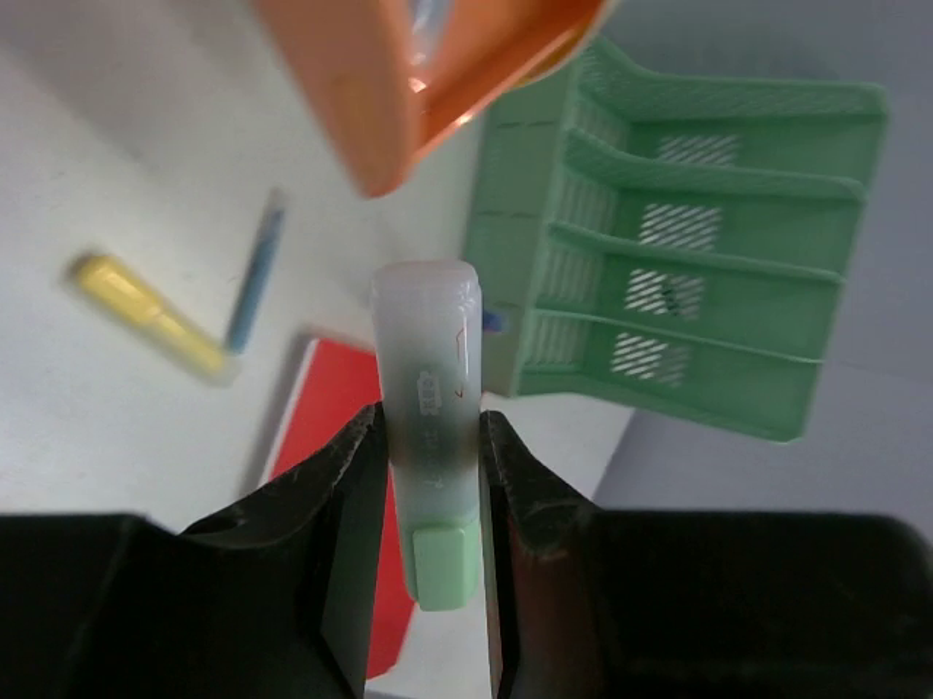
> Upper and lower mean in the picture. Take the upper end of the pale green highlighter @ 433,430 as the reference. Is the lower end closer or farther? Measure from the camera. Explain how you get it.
Ends: lower 446,610; upper 421,261
Axis, upper to lower (right, down, forward): [0.03, 0.90, 0.44]
Result: Farther
